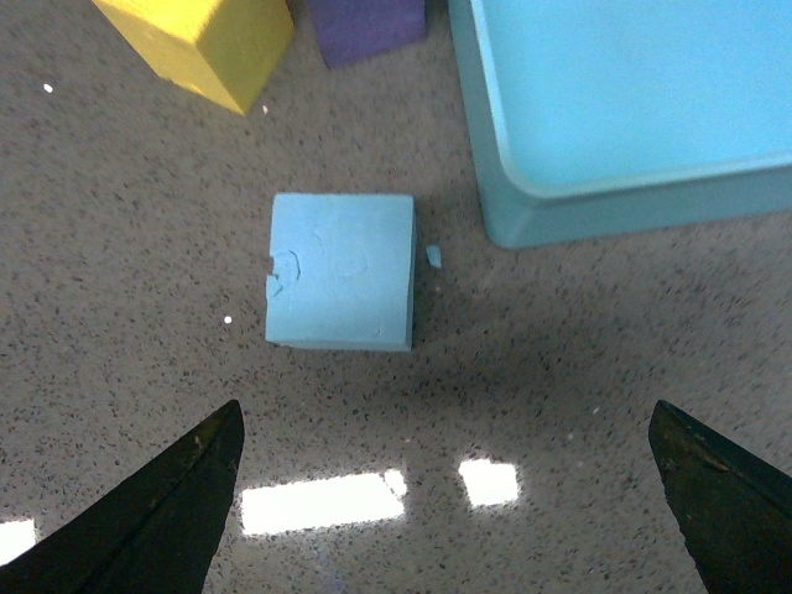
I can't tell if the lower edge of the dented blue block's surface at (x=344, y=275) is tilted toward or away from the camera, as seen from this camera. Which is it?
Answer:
Toward
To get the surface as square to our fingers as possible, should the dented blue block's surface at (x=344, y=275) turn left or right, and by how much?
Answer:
Turn it 5 degrees right
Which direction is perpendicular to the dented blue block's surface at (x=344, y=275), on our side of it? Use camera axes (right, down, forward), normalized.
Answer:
[-0.06, -0.17, -0.98]
